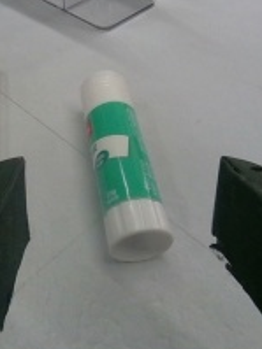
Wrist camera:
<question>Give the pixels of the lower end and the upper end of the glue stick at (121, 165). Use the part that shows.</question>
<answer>(143, 260) and (100, 72)</answer>
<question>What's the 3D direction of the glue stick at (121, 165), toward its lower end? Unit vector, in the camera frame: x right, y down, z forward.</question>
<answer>(0.19, 0.79, -0.59)</answer>
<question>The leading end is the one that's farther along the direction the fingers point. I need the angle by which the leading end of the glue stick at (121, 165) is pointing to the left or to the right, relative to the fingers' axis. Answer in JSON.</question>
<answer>{"direction": "left", "degrees": 8}</answer>
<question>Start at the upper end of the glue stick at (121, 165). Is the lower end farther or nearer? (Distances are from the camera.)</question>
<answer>Nearer.</answer>
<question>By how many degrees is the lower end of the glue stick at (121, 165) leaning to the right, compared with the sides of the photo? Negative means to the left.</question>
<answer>13</answer>
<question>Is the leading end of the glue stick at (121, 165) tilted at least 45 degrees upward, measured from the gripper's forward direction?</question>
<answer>No.</answer>
